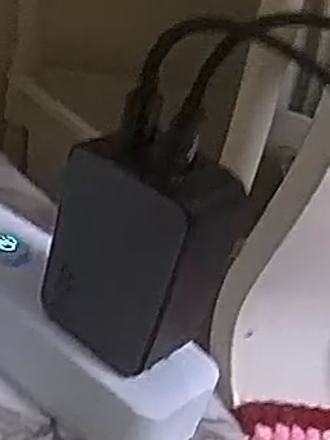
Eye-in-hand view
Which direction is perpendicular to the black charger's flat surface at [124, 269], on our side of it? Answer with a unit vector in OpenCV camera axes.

(-0.49, 0.30, -0.82)

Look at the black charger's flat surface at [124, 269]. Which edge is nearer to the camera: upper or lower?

upper

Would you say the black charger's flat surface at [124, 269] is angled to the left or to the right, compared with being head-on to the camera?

left

